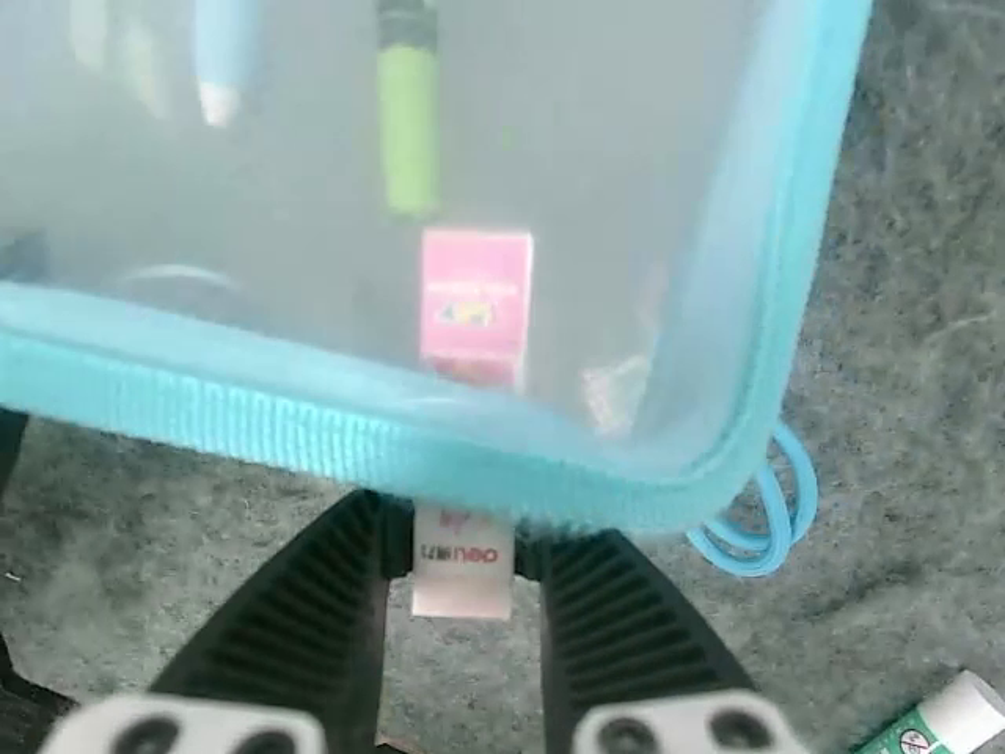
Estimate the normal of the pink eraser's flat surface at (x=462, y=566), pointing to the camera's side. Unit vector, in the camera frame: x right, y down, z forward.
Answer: (-0.05, 0.18, -0.98)
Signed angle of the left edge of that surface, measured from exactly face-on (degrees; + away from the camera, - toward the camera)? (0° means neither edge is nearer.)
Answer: 6
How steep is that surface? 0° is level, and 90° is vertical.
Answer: 13°
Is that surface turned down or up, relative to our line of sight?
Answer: Down
